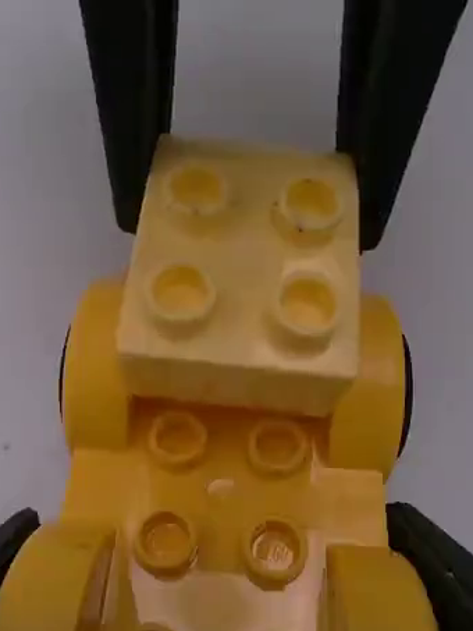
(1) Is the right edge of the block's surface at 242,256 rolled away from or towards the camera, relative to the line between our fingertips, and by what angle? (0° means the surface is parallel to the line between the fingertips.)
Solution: away from the camera by 1 deg
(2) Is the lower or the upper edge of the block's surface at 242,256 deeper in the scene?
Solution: the upper edge
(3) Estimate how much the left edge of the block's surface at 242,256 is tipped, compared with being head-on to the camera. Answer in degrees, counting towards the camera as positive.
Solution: 4
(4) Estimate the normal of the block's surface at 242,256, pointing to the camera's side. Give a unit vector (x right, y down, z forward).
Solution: [0.05, -0.44, -0.90]
